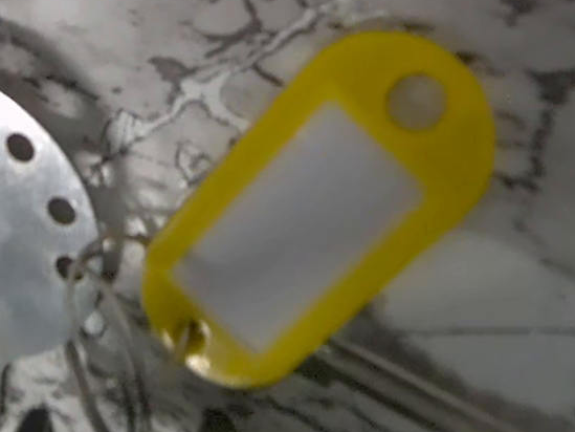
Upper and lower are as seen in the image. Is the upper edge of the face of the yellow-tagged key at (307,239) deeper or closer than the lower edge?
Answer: closer
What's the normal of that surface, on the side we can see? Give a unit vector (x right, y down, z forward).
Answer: (-0.16, 0.40, -0.90)
